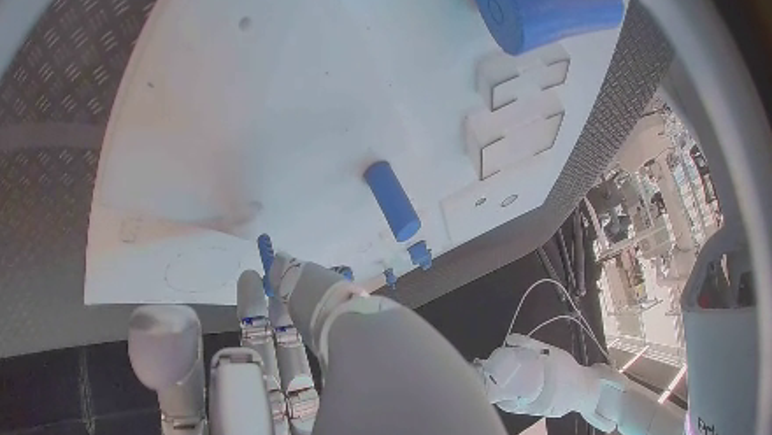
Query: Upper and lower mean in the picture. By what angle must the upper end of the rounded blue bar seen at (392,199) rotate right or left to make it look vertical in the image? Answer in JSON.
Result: {"turn": "right", "degrees": 26}
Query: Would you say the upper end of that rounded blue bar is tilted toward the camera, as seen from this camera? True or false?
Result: false
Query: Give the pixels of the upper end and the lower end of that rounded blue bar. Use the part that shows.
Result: (374,163) and (410,237)
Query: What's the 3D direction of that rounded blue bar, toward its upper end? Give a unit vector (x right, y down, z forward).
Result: x=-0.41, y=-0.75, z=0.52
